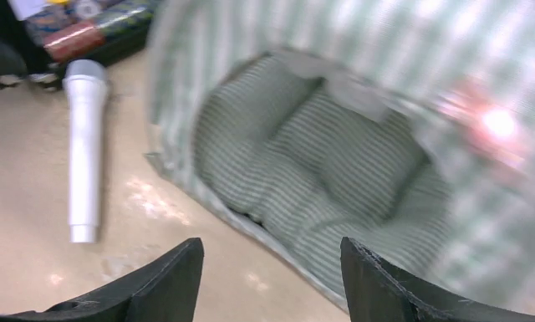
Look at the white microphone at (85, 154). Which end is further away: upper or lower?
upper

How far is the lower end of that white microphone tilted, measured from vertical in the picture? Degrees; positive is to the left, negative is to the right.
0

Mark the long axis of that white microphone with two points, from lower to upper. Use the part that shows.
(85, 242) and (86, 59)

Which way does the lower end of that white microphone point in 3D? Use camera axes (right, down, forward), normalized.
(0.09, 0.95, -0.31)

